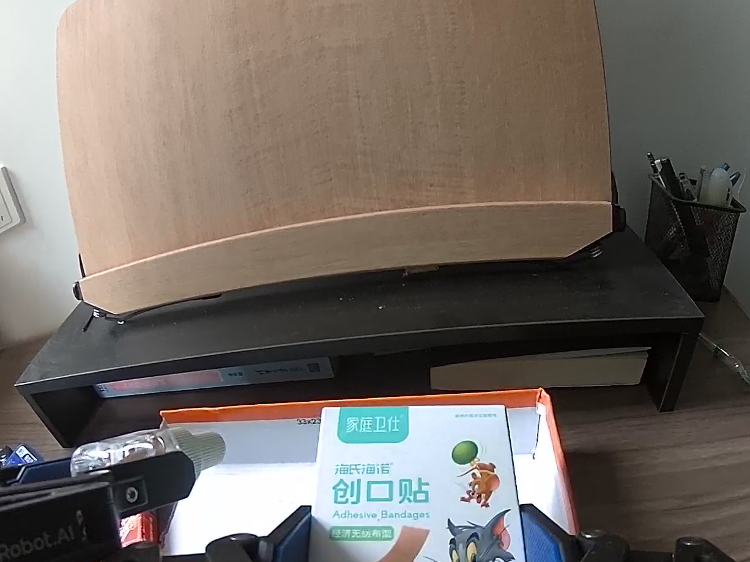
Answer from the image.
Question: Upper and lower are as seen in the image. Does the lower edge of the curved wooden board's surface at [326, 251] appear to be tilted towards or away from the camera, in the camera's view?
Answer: away from the camera

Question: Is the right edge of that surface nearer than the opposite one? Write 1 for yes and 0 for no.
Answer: 1

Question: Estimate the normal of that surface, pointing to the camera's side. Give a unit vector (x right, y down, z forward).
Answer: [-0.12, 0.24, -0.96]

